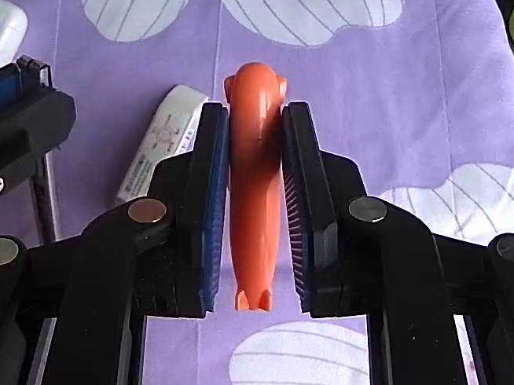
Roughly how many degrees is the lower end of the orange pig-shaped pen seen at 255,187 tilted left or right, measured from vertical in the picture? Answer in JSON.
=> {"direction": "right", "degrees": 1}
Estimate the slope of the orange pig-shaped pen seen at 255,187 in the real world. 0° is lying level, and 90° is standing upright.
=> 17 degrees
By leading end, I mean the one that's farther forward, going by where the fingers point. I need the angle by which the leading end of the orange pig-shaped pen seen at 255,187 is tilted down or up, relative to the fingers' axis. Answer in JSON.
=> {"direction": "up", "degrees": 67}
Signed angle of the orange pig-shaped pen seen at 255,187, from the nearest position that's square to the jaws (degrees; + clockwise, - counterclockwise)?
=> -1
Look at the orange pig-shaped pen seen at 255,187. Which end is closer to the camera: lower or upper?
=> Upper
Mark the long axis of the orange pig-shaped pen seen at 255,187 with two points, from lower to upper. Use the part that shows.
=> 258,310 and 253,63
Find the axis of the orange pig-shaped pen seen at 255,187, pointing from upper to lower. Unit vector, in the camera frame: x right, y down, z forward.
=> [0.02, 0.96, 0.27]
